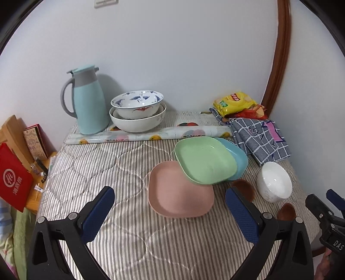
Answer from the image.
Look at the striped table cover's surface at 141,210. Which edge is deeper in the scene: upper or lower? Upper
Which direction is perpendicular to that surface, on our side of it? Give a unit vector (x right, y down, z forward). [0.07, -0.75, -0.65]
